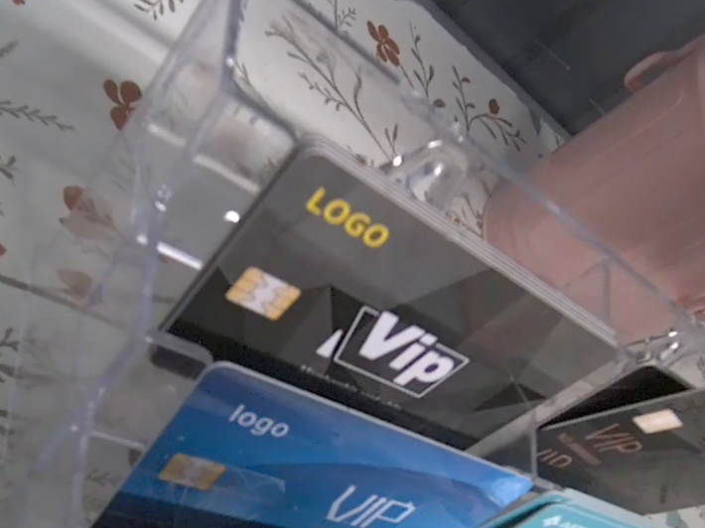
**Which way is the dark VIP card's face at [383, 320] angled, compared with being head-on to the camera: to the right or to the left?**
To the right

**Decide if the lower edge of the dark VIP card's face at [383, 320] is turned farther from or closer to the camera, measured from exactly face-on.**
Farther from the camera

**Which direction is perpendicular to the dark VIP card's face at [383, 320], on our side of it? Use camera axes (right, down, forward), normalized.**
(0.18, 0.66, -0.73)

